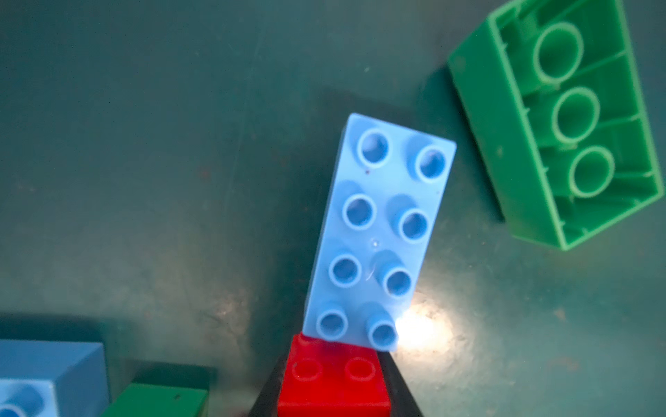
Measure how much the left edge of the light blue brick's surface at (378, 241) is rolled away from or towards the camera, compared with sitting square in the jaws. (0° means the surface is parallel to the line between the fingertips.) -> 1 degree towards the camera
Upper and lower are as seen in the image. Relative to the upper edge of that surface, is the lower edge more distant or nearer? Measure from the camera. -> more distant
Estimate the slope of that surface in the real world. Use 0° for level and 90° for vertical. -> 2 degrees
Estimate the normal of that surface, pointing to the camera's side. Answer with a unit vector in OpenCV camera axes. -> [0.06, 0.09, -0.99]
